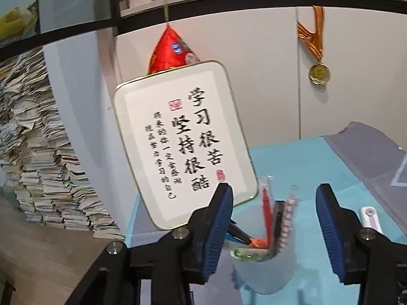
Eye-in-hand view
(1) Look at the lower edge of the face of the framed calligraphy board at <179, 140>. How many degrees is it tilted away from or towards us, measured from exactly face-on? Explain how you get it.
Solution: Normal (right, down, forward): [0.13, 0.07, -0.99]
Result: 1 deg away from us.
